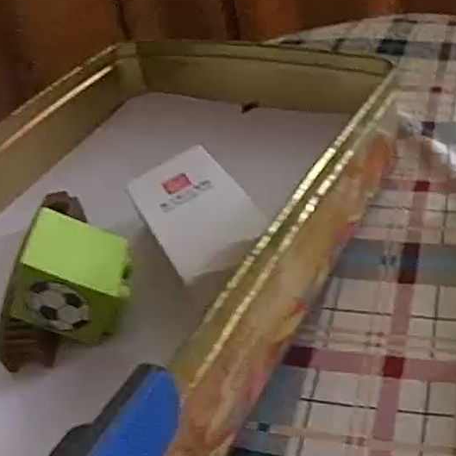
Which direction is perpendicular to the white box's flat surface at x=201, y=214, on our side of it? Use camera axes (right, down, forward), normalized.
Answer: [-0.23, -0.72, -0.65]
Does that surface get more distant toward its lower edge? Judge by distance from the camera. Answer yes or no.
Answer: no
